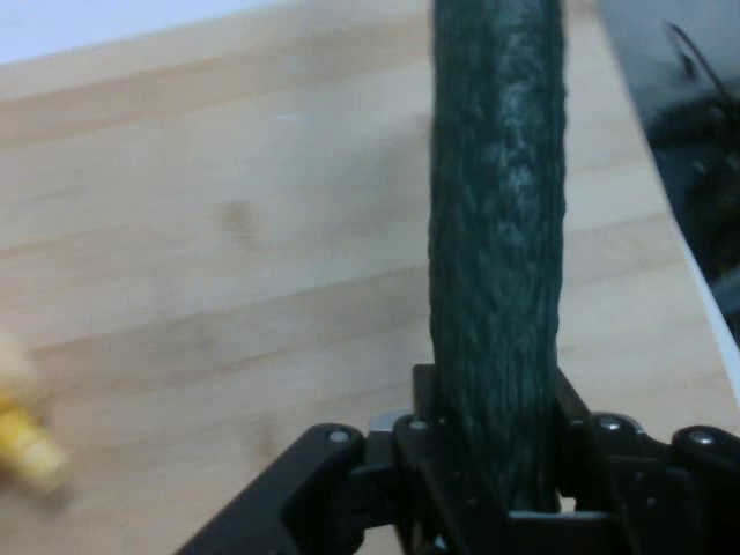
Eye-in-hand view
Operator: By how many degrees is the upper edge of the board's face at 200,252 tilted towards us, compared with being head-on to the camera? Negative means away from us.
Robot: -15
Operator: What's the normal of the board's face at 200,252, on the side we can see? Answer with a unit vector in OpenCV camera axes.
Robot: [0.00, -0.23, -0.97]
